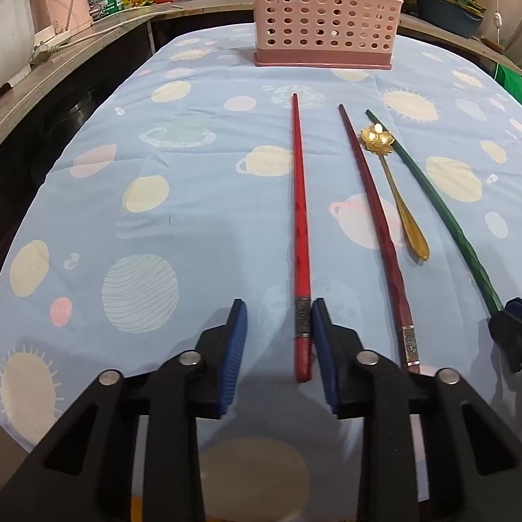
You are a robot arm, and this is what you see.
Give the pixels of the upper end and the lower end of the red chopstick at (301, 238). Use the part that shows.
(294, 93) and (303, 382)
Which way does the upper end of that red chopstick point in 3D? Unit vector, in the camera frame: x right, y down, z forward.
x=0.06, y=-0.87, z=0.48
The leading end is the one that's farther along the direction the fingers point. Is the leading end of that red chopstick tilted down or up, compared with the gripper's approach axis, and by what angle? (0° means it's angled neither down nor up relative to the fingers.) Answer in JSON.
{"direction": "up", "degrees": 40}
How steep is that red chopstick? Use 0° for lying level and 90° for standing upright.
1 degree
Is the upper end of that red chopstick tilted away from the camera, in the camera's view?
yes
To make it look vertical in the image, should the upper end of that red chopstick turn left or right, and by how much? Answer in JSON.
{"turn": "right", "degrees": 2}
